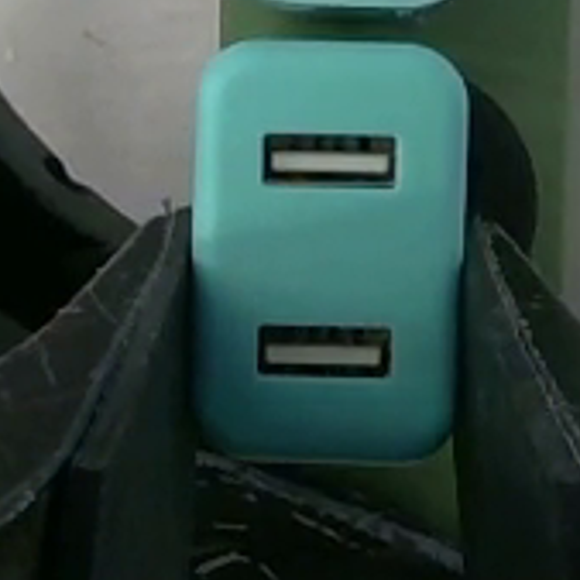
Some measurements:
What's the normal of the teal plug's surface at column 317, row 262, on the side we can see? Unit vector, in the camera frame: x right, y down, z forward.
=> [-0.07, 0.28, -0.96]
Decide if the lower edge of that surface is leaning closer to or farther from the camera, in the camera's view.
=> farther from the camera
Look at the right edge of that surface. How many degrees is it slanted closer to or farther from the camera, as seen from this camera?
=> closer to the camera by 3°
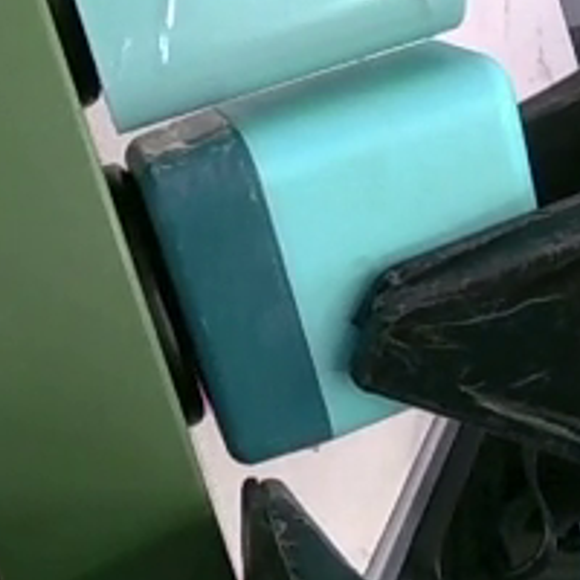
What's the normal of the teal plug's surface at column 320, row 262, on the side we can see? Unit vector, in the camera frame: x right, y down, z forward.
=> [0.23, 0.34, -0.91]
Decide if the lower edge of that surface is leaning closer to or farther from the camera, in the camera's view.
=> farther from the camera
